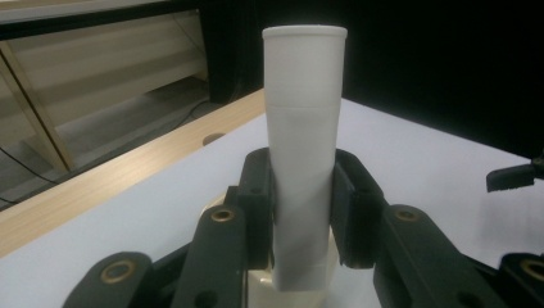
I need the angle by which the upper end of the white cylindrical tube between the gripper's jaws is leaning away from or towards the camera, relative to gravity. 21° away
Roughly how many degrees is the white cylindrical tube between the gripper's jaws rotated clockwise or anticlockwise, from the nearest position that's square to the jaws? 0°
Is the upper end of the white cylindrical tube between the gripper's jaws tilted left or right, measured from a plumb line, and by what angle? 5° left
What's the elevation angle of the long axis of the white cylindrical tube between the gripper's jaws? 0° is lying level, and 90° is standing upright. 69°
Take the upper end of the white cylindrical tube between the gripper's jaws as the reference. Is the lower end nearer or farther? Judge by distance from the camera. farther
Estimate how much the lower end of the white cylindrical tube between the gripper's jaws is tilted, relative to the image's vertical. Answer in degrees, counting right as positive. -2
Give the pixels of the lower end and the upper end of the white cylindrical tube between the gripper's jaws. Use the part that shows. column 298, row 292 and column 305, row 26
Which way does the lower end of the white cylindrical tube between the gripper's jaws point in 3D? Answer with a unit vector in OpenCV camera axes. [0.00, 0.96, 0.29]
